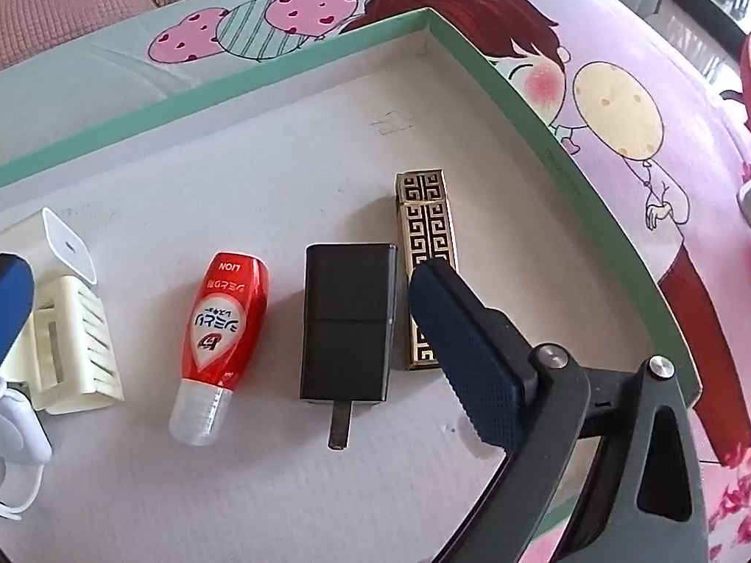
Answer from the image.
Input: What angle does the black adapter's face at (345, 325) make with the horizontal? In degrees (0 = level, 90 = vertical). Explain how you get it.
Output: Normal (right, down, forward): (0.07, -0.23, -0.97)
Up: (0.05, -0.35, -0.93)
Result: 7°
